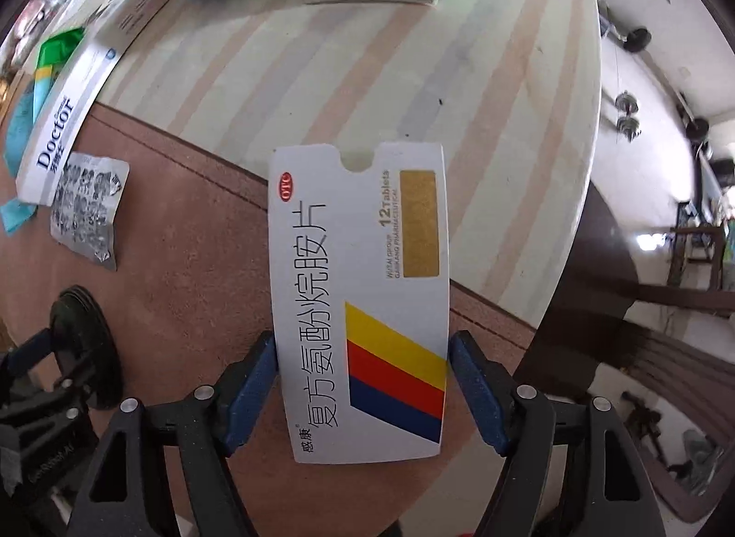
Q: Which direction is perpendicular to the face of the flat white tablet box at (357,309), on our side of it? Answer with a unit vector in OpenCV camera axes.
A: x=0.01, y=0.04, z=-1.00
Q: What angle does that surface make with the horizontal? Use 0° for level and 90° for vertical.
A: 1 deg
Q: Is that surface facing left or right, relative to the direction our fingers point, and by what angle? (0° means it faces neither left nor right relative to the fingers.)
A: 0 deg
